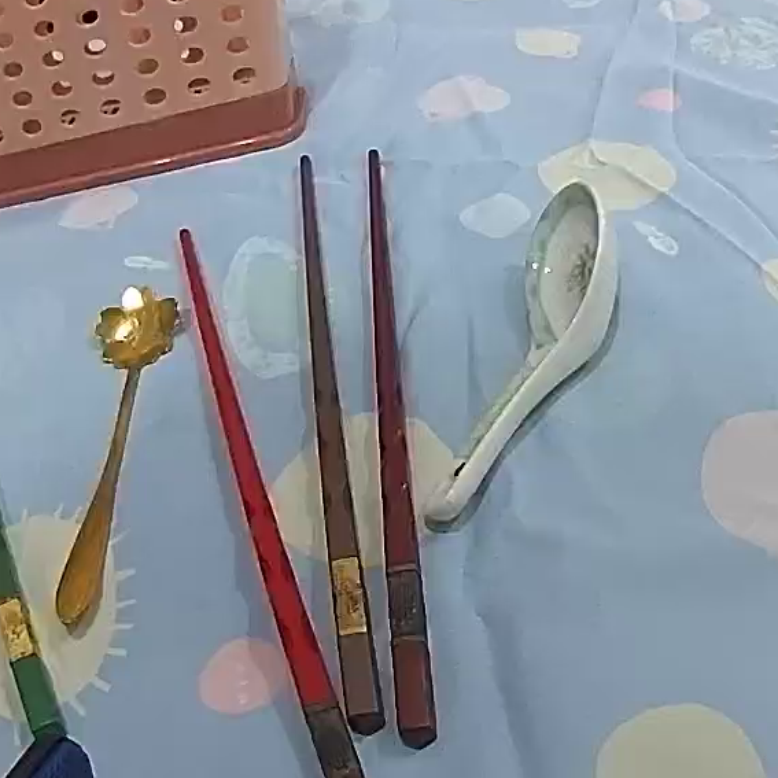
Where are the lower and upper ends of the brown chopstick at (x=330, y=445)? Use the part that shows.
(x=365, y=734) and (x=304, y=157)
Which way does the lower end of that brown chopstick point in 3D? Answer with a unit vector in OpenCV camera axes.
(0.12, 0.65, -0.75)
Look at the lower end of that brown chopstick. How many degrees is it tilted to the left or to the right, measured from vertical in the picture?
To the right by 6°
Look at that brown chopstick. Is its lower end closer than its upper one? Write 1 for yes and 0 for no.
1
